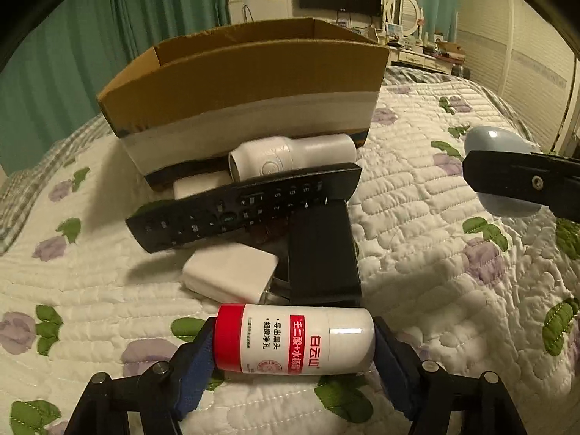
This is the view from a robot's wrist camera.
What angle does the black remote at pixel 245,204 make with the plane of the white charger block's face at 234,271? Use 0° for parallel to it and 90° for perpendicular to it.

10°

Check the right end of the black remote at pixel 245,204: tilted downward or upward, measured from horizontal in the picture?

upward

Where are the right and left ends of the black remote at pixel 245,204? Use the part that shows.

362,178 and 131,242

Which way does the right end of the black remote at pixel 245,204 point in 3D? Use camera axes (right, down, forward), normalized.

[0.95, -0.25, 0.21]

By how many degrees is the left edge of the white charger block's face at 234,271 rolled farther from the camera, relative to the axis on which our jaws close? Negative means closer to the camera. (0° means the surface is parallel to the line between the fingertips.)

-7

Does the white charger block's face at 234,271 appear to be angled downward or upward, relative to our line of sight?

upward

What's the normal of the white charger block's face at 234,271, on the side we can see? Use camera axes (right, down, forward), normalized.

[0.12, -0.75, -0.65]

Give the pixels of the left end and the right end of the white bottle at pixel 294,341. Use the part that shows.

213,336 and 374,340

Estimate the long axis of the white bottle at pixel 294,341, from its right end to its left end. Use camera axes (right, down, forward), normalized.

[-1.00, -0.06, -0.03]

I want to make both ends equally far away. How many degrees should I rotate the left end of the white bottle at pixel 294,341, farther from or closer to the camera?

turn it 5° farther from the camera

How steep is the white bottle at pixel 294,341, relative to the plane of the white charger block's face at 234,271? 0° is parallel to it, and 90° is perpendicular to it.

3°

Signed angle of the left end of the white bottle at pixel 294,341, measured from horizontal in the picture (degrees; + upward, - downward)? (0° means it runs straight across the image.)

2

